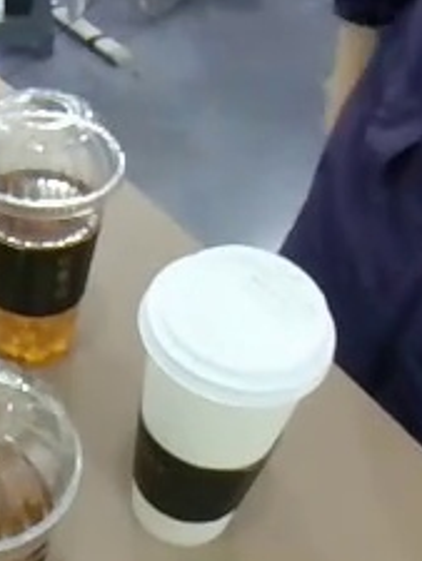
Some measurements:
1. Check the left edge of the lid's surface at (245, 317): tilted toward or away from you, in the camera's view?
Toward.
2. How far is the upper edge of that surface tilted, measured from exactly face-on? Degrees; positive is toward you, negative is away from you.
-40
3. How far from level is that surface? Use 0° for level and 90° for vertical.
5°.
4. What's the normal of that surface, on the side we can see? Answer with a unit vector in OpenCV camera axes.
[0.14, -0.67, -0.73]
